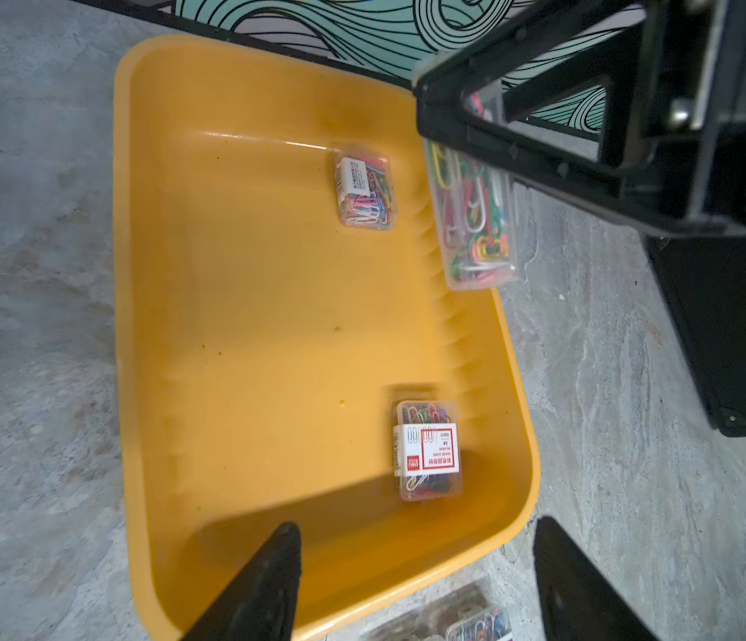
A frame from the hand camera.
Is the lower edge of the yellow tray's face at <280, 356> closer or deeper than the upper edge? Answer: closer
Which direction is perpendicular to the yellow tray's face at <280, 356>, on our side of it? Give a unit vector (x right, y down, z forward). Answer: (0.32, -0.31, -0.89)
